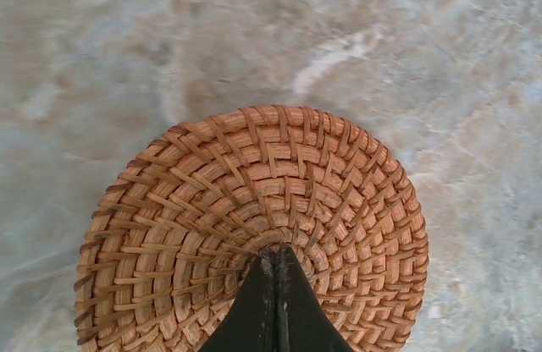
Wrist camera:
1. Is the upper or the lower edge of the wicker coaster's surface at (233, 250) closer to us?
The upper edge.
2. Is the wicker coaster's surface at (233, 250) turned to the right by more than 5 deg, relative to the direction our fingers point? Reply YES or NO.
YES
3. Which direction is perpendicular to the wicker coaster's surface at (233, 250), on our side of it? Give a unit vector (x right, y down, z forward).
x=0.21, y=0.22, z=-0.95
